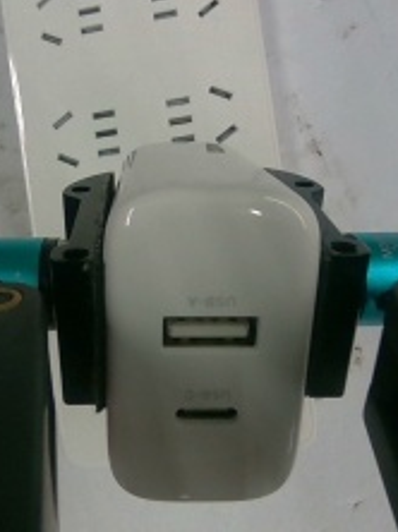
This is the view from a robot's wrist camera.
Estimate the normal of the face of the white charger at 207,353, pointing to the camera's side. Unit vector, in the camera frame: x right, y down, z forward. x=0.08, y=0.31, z=-0.95
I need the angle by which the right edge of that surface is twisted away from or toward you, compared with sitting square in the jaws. toward by 1°
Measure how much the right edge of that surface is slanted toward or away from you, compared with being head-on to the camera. away by 6°
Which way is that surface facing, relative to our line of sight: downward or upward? down
